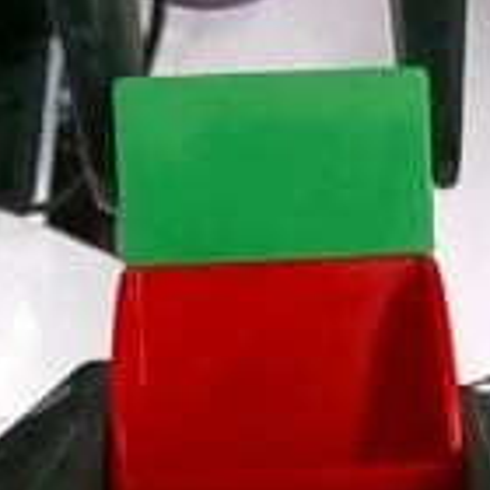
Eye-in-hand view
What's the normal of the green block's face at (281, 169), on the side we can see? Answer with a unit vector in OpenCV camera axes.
(-0.01, 0.03, -1.00)

